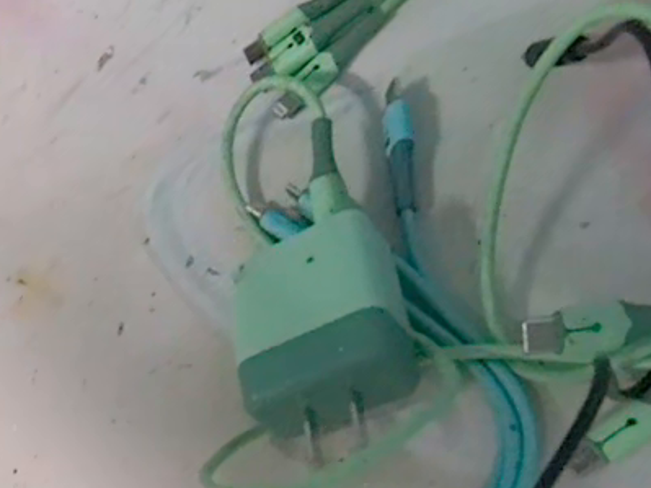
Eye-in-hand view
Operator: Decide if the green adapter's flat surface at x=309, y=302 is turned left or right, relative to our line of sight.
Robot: left
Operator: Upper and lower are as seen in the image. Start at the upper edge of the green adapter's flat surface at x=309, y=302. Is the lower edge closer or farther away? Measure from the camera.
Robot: closer
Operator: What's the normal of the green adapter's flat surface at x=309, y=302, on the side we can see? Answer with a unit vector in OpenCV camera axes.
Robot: x=-0.42, y=-0.48, z=-0.77
